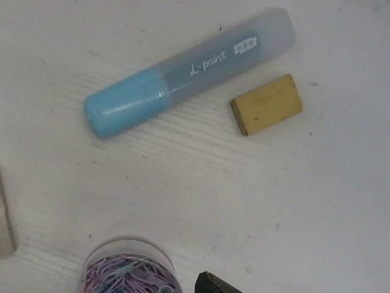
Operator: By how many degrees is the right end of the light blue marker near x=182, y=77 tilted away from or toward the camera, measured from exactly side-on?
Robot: Away from the camera by 16°.
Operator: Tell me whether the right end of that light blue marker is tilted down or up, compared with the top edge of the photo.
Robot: Up.
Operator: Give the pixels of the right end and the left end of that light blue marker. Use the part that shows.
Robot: x=291, y=22 and x=90, y=123
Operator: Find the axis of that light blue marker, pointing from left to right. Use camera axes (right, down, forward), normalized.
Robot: [0.88, -0.42, 0.22]
